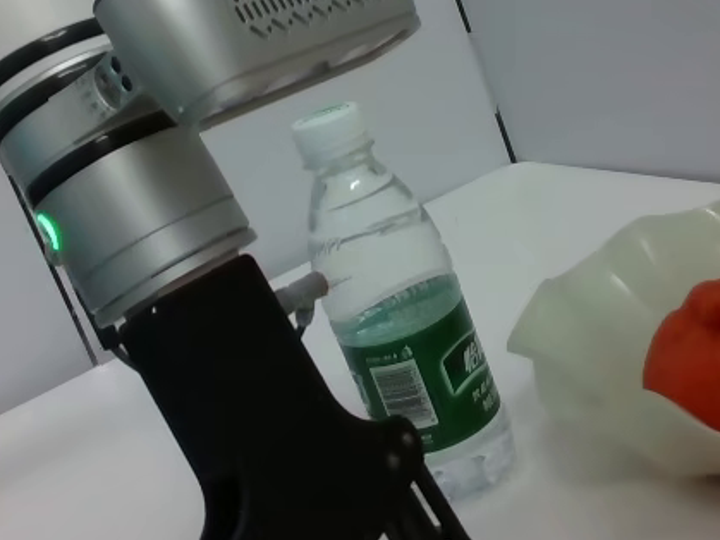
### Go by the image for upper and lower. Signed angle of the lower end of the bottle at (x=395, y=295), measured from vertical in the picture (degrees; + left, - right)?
-23

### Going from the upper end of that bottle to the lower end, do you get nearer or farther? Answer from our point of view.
farther

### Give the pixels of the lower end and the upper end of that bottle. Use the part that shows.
(x=477, y=492) and (x=319, y=111)

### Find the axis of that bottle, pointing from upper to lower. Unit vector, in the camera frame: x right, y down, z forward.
x=0.38, y=0.91, z=0.14

